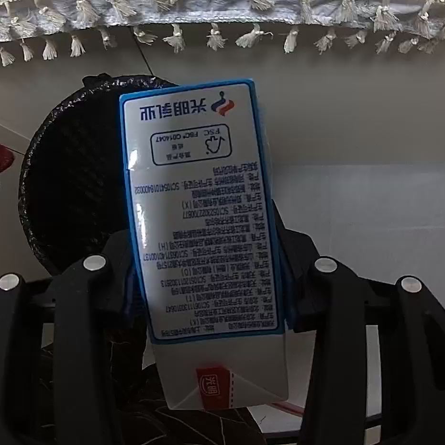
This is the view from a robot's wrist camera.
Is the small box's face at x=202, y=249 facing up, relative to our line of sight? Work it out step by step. Normal (right, down, forward): x=0.04, y=0.10, z=-0.99
Result: No.
